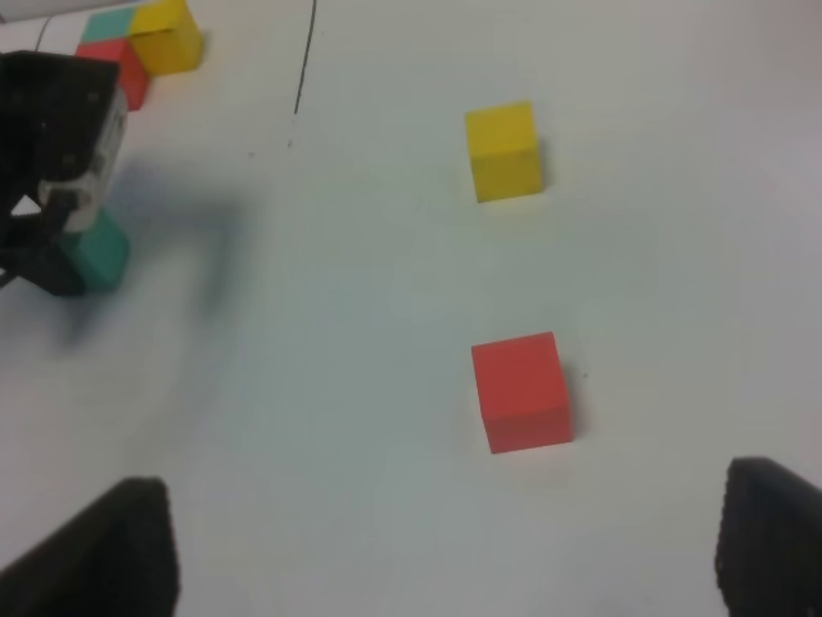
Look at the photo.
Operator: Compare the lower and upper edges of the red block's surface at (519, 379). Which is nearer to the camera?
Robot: lower
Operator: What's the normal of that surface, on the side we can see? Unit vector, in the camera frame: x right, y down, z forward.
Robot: [-0.16, -0.59, -0.79]
